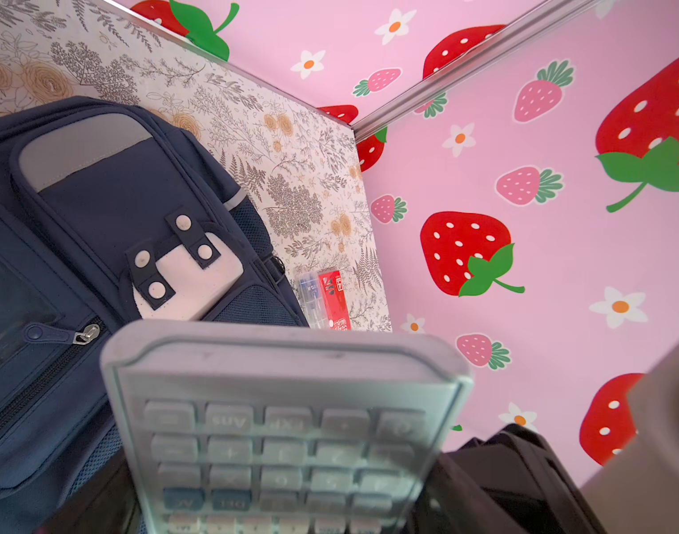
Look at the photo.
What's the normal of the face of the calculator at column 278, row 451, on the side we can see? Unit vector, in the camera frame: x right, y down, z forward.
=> (0.19, 0.41, -0.89)
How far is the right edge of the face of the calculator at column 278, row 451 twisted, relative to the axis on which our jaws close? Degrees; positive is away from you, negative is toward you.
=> 0
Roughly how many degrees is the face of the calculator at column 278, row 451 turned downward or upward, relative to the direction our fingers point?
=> 0 degrees.
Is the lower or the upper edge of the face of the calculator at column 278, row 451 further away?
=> Lower.
